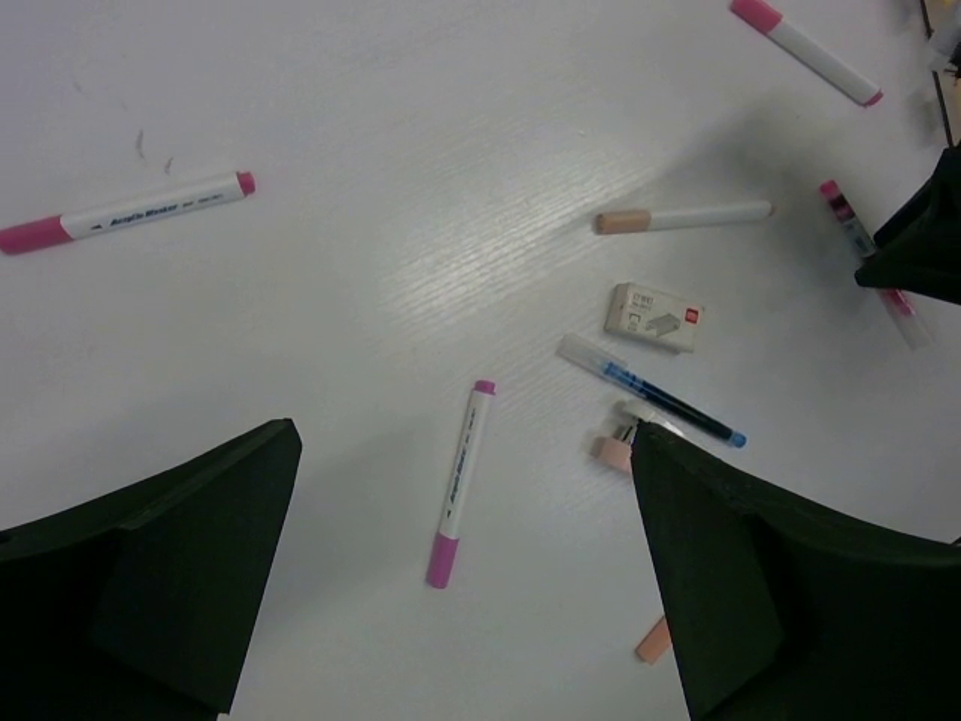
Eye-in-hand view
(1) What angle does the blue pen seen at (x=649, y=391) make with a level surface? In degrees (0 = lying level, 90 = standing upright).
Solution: 0 degrees.
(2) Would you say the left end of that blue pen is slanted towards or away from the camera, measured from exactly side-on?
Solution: Towards.
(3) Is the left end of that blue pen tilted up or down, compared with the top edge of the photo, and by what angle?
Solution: 29 degrees up.
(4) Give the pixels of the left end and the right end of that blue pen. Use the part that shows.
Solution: (x=561, y=341) and (x=744, y=445)
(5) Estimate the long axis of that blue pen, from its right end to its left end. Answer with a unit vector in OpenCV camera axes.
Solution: x=-0.86, y=-0.46, z=-0.21
